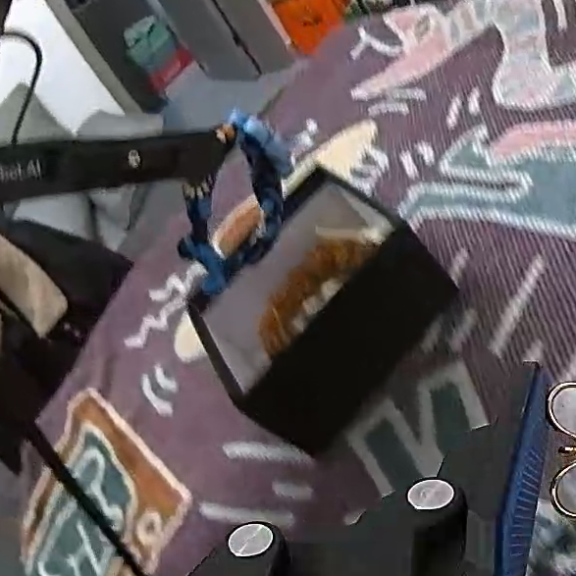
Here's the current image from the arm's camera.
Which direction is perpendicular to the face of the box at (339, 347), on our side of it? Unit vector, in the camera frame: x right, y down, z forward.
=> (0.37, 0.40, -0.84)
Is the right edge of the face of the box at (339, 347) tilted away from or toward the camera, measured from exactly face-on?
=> Away
